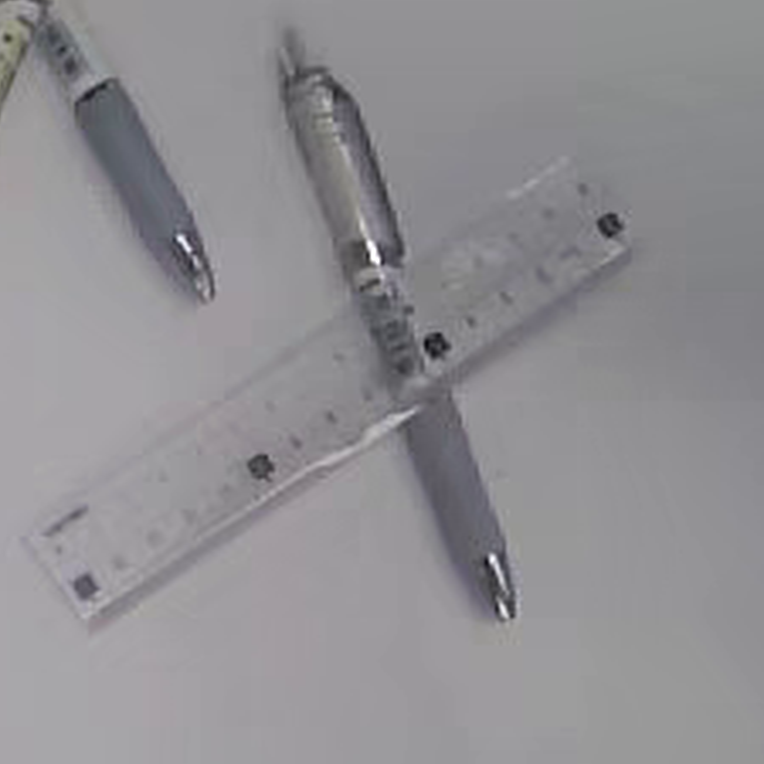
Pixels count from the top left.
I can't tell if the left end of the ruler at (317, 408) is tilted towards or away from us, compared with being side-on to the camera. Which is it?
Towards us
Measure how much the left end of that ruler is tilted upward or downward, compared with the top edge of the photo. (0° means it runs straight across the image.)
35 degrees downward
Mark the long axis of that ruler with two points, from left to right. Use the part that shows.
(58, 587) and (616, 200)
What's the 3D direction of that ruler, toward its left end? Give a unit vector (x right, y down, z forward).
(-0.71, 0.51, -0.49)
